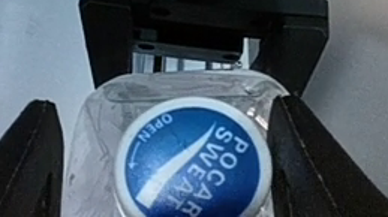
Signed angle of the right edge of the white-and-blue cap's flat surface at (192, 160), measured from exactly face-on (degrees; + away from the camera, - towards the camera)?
6
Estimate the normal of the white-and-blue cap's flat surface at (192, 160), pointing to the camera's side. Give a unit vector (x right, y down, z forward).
x=0.11, y=-0.14, z=-0.98
